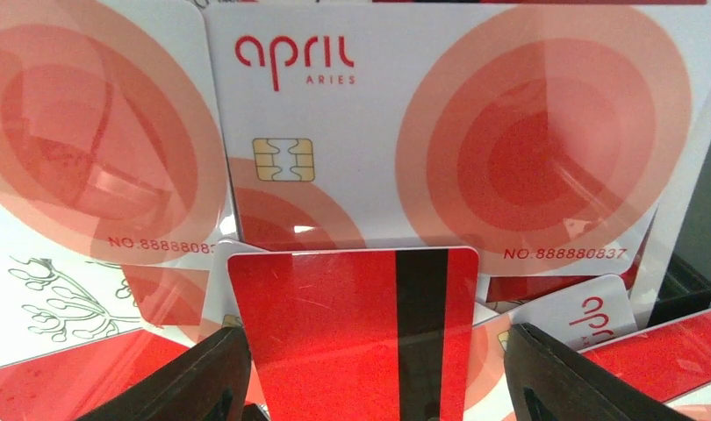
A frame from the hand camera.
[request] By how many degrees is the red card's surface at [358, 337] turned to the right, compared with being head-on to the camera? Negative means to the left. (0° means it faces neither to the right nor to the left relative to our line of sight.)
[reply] -3
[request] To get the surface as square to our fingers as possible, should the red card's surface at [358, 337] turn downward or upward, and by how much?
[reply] turn it up by 3°
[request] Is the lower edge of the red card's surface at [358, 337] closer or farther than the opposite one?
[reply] farther
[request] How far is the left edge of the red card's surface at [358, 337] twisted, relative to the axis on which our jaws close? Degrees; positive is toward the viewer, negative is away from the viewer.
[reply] 1
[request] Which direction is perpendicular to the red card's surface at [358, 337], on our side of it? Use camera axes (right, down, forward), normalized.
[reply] (-0.05, 0.47, -0.88)
